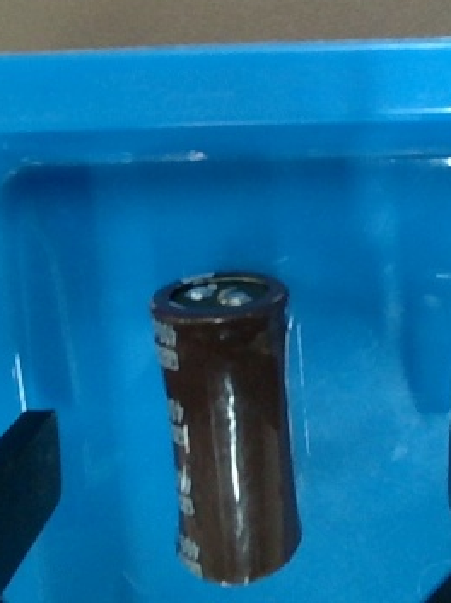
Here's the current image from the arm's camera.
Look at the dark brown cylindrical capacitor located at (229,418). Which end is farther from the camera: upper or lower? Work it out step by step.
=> Ends: lower (242,583); upper (219,273)
Axis, upper to lower (right, down, forward): x=0.07, y=0.94, z=0.34
Result: The lower end
